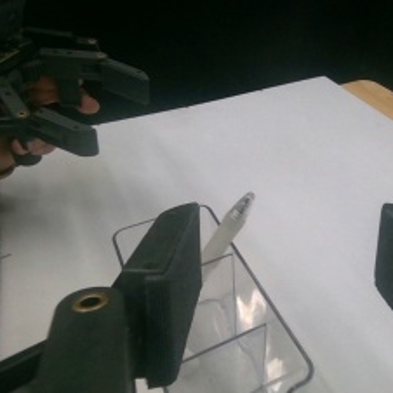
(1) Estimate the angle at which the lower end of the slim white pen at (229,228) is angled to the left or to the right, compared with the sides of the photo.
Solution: 34° to the left
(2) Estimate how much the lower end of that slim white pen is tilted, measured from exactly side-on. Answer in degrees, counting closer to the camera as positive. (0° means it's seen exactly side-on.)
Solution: -35
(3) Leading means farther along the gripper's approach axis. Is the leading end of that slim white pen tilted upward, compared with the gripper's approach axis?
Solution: No
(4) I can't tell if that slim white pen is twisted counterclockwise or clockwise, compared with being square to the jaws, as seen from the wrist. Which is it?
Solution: Clockwise
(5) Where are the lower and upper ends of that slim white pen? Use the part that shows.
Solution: (205,263) and (252,193)
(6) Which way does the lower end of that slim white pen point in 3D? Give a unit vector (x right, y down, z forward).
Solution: (-0.41, 0.73, 0.55)
